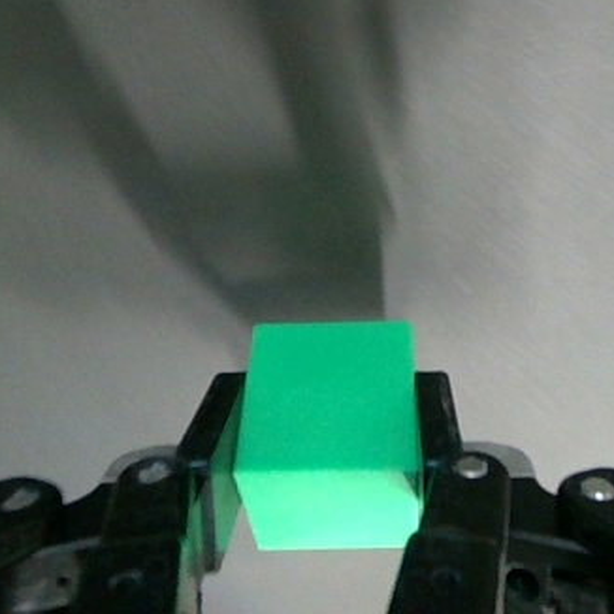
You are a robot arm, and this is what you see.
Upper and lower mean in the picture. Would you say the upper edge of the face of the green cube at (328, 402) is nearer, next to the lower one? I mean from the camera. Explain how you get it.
Normal (right, down, forward): x=-0.08, y=-0.66, z=-0.75
Result: No
